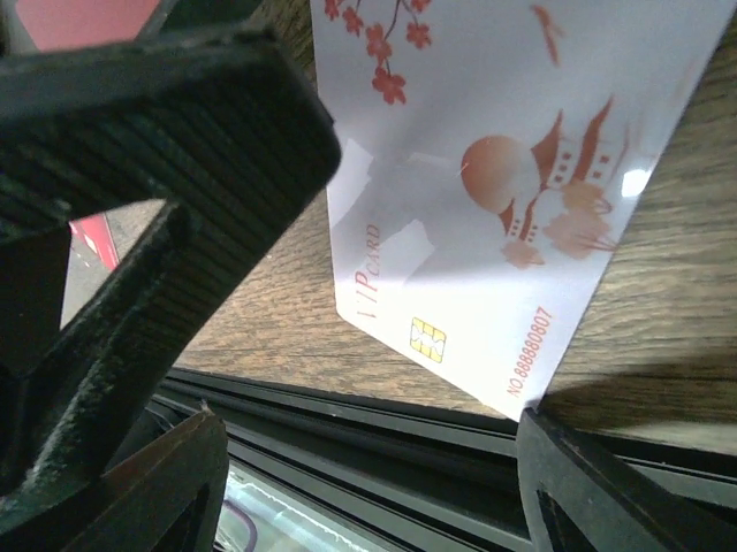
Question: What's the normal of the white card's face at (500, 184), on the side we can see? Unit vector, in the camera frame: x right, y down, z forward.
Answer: [-0.60, 0.55, -0.58]

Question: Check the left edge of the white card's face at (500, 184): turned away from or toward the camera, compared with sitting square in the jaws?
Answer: away

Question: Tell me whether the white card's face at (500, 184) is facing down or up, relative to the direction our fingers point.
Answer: down

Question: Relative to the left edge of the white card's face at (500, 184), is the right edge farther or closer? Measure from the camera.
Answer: closer

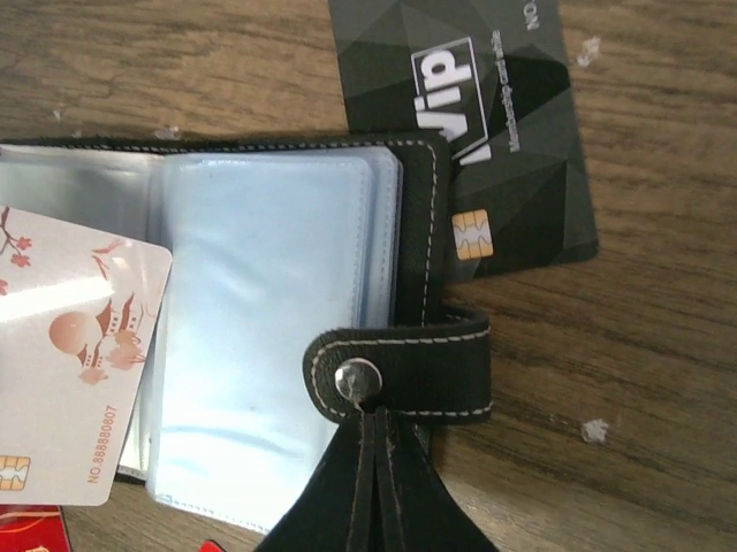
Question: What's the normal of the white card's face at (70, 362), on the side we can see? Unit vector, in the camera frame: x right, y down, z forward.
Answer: [0.29, 0.29, -0.91]

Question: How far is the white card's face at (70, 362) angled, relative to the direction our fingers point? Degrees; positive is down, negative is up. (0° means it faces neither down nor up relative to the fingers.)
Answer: -8

